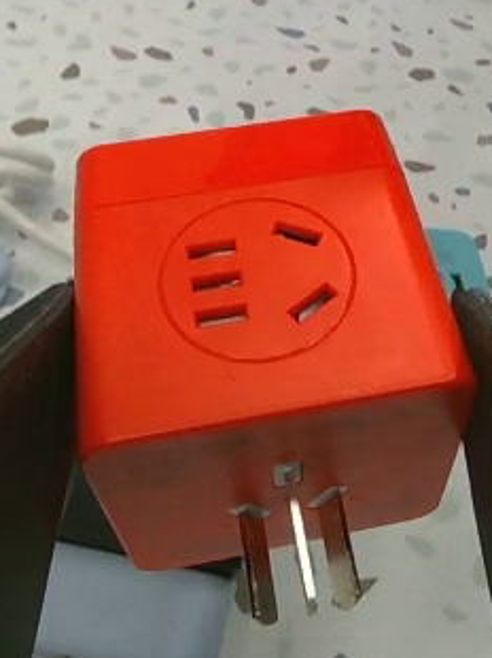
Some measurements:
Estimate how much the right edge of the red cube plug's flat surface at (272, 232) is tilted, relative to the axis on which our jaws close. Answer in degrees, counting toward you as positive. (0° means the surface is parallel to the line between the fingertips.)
1
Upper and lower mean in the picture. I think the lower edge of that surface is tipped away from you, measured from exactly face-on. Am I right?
no
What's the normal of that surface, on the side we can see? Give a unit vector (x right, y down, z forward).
[-0.08, -0.50, -0.86]
